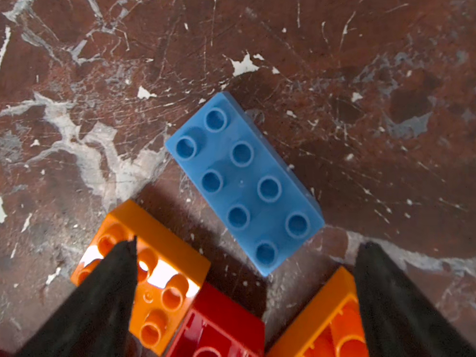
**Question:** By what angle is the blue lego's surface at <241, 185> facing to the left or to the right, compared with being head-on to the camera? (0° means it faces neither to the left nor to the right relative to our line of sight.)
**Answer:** To the left by 5 degrees.

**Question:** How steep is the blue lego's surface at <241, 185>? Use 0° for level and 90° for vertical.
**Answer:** 3 degrees.

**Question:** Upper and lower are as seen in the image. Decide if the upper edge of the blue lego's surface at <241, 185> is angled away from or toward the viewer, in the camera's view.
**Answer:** Toward the viewer.

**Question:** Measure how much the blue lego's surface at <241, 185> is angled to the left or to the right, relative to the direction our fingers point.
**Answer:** To the left by 6 degrees.

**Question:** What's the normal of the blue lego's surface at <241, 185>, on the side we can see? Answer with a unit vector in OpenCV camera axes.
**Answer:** [-0.09, 0.21, -0.97]

